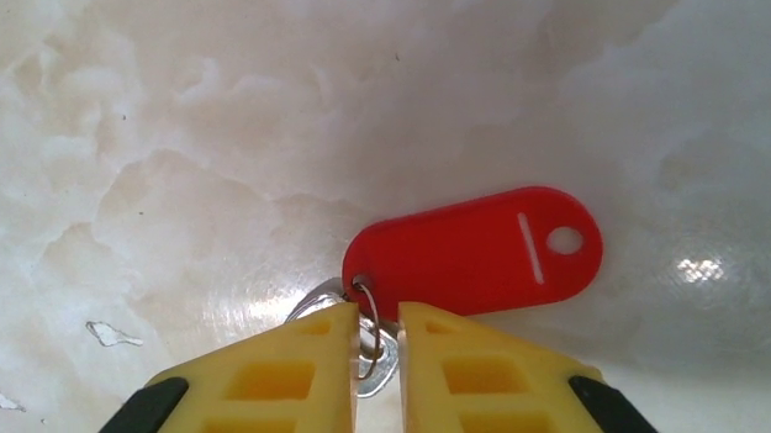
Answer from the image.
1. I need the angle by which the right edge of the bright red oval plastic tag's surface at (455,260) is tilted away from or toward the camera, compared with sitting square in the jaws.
Toward by 16°.
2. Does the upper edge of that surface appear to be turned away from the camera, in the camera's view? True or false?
False.
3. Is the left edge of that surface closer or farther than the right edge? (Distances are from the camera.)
Farther.
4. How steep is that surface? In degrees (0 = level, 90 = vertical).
3°.
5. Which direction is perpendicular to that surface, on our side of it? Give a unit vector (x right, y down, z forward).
x=-0.26, y=0.32, z=-0.91
